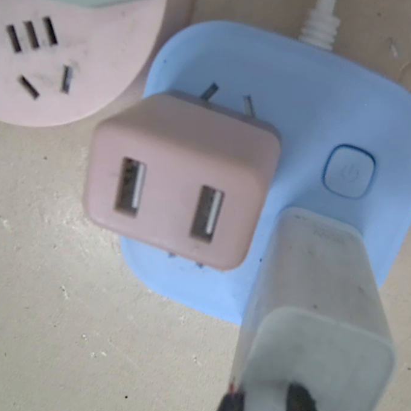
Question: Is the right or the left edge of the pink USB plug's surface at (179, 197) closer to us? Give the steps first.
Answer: Normal (right, down, forward): x=-0.20, y=0.29, z=-0.94
Result: the right edge

